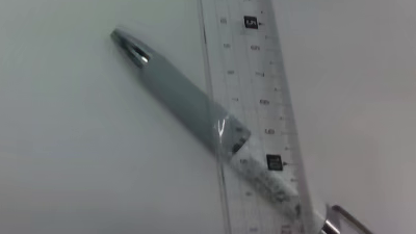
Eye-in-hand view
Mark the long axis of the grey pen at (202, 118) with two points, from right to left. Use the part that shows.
(301, 214) and (113, 31)
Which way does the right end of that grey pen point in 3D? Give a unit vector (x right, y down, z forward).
x=0.72, y=0.69, z=0.06
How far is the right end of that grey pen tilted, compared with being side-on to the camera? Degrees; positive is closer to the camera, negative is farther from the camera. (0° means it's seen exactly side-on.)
-3
